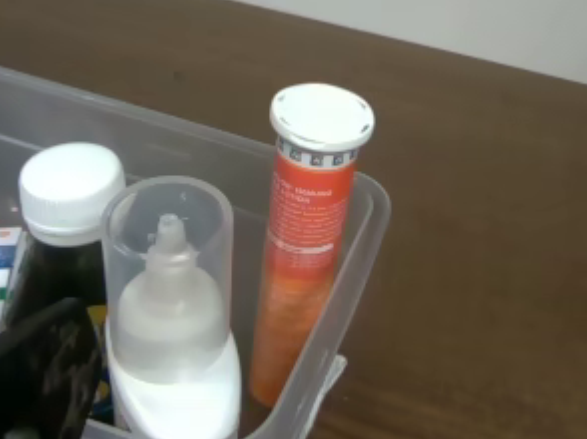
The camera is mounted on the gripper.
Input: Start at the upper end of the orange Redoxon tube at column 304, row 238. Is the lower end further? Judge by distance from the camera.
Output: yes
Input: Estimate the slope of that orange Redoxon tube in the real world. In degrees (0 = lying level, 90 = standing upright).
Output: 87°
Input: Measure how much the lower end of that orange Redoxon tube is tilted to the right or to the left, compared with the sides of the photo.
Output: 12° left
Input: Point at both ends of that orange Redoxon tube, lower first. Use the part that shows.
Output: column 269, row 406 and column 335, row 86
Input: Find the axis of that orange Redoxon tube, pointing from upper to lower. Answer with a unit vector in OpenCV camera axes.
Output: [-0.13, 0.75, 0.65]
